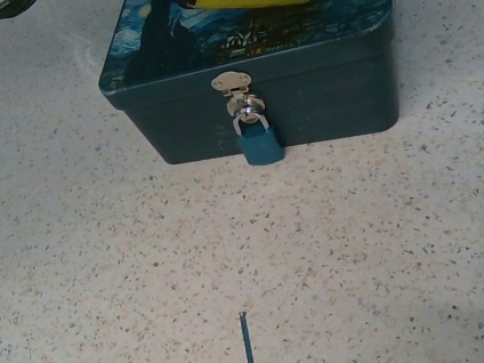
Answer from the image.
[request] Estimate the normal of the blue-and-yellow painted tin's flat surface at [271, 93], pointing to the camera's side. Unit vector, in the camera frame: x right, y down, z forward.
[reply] [-0.09, 0.83, -0.55]
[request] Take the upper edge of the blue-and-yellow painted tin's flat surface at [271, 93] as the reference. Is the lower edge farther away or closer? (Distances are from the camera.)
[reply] Farther away.
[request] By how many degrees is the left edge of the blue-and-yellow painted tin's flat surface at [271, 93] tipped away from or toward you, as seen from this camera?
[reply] Away by 4 deg.
